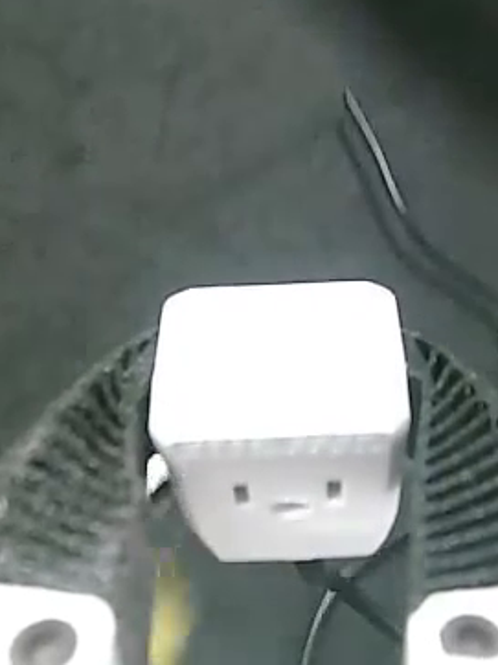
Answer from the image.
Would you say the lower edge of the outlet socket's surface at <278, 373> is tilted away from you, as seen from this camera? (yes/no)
No.
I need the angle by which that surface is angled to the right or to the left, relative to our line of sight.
0 degrees.
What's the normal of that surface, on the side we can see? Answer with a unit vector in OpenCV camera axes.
(-0.03, -0.45, -0.89)
